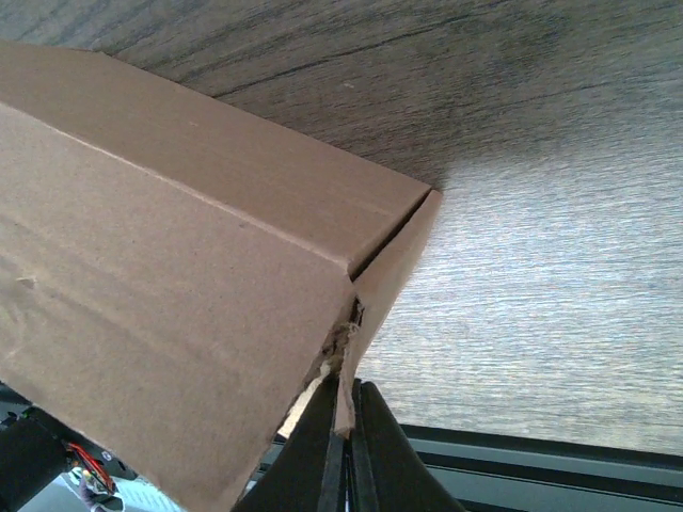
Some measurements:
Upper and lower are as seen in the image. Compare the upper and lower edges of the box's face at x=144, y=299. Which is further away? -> upper
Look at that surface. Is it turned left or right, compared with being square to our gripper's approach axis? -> left
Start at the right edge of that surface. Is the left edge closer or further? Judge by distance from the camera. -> further
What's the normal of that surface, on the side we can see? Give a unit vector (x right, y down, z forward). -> x=-0.13, y=-0.23, z=-0.96
